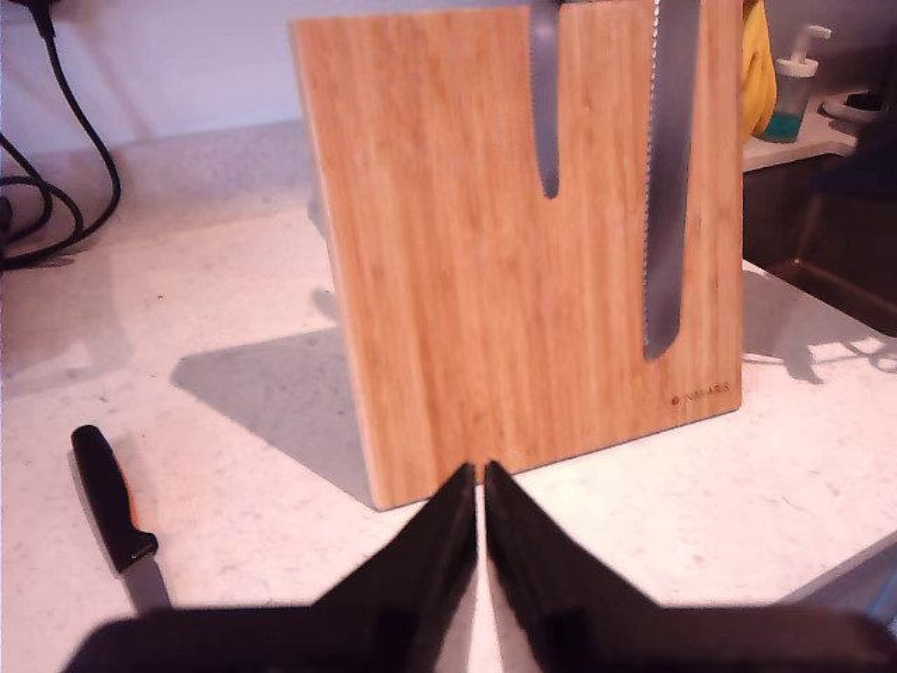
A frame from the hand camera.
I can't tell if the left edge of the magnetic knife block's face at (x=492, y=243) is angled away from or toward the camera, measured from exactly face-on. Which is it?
toward
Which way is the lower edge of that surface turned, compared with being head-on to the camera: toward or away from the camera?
away
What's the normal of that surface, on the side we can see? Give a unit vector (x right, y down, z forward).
x=0.29, y=0.28, z=-0.92
